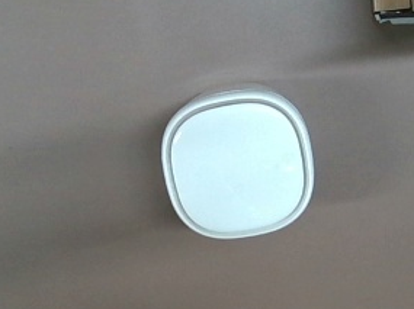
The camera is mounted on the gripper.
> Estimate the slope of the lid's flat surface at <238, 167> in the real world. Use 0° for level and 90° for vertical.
3 degrees.
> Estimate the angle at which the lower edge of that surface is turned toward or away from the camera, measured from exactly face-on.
15 degrees away.
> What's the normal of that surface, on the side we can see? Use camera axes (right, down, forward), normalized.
[-0.03, 0.24, -0.97]
